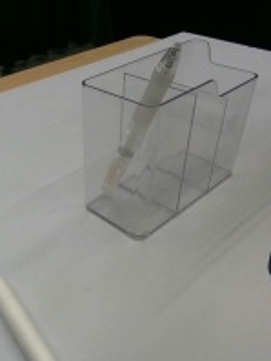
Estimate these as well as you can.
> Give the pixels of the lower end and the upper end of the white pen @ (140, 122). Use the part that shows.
(105, 193) and (178, 43)
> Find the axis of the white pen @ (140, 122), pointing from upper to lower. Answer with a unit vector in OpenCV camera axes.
[-0.35, 0.63, 0.69]
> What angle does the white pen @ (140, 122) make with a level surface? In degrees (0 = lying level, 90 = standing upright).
68 degrees
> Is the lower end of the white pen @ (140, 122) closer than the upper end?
No
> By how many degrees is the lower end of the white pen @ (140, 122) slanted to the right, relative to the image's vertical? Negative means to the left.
-26
